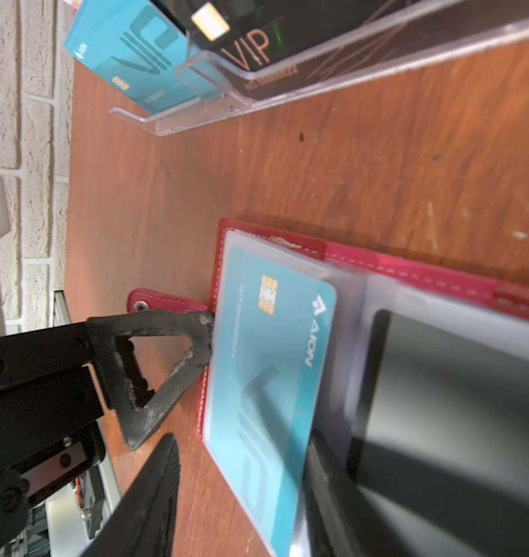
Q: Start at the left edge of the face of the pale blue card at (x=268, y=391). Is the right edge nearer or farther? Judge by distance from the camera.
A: nearer
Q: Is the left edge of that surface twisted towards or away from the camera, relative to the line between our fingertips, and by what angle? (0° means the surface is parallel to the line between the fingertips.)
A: away from the camera by 57°
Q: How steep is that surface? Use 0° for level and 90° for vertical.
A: 4°
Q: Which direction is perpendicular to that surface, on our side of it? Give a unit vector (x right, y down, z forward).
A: [-0.79, 0.02, -0.61]
